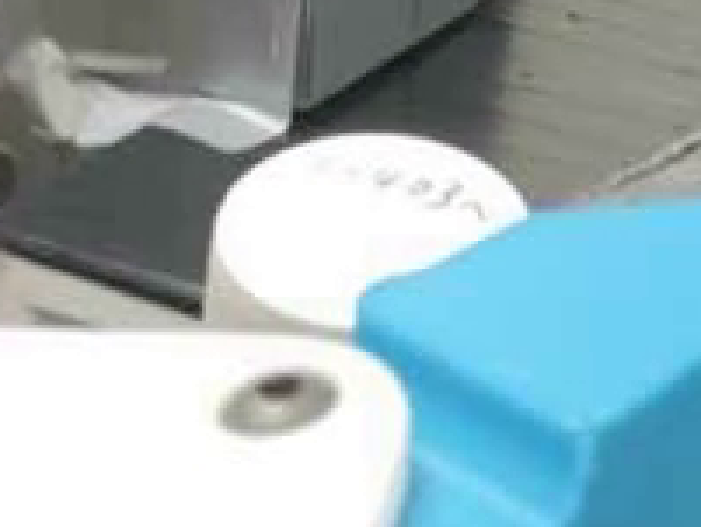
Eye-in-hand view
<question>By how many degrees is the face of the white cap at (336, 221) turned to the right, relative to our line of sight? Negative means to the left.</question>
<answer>2</answer>
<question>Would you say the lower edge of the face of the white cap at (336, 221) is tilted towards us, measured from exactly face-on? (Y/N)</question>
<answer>Y</answer>
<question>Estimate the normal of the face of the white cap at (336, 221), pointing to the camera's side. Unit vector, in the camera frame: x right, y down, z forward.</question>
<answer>[0.03, -0.76, -0.65]</answer>
